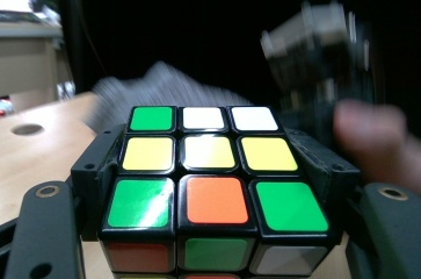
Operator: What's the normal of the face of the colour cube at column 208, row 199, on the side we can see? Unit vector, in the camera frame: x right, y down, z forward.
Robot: x=0.07, y=-0.74, z=-0.67
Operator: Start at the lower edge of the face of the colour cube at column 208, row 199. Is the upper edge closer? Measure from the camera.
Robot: no
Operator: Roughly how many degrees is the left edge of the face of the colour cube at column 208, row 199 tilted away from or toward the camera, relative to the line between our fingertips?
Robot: 2 degrees away from the camera
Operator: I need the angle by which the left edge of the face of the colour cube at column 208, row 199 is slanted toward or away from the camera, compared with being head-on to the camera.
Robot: 5 degrees toward the camera
